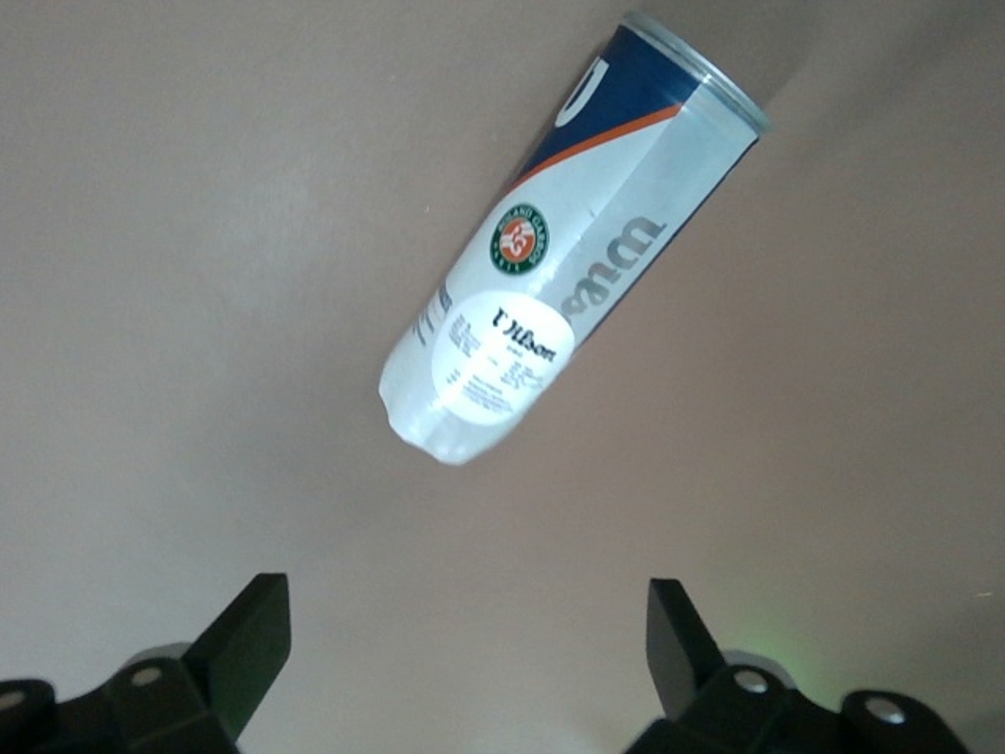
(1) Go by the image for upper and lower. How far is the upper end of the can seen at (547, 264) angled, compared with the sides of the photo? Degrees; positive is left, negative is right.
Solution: -36
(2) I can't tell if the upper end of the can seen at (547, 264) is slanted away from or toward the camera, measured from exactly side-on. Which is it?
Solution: Toward
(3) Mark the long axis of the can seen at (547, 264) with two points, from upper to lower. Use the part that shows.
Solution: (699, 54) and (414, 447)
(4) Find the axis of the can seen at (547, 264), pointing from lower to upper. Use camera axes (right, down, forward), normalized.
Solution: (0.55, -0.73, -0.41)
